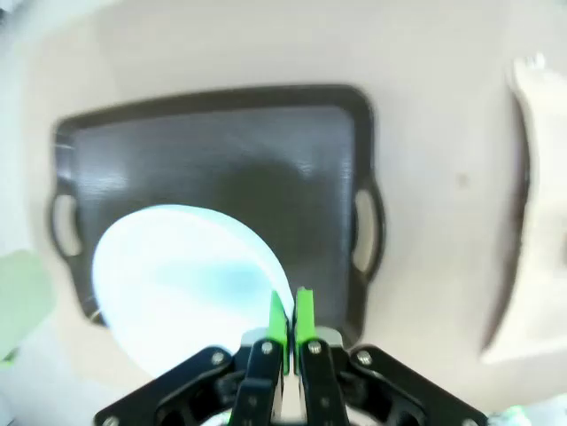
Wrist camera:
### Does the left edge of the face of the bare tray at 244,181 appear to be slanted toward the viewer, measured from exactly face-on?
No

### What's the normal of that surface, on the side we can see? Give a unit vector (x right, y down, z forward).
[-0.14, 0.22, -0.97]

